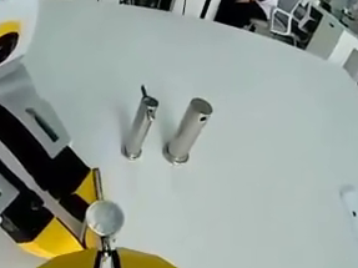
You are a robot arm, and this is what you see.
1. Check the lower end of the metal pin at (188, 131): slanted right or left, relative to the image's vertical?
Left.
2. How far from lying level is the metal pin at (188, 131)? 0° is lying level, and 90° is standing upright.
87 degrees.
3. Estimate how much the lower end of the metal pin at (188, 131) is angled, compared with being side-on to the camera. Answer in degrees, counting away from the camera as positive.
40
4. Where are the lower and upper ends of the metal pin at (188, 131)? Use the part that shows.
(171, 162) and (203, 99)
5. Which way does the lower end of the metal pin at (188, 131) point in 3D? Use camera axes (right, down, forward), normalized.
[-0.33, 0.68, 0.66]
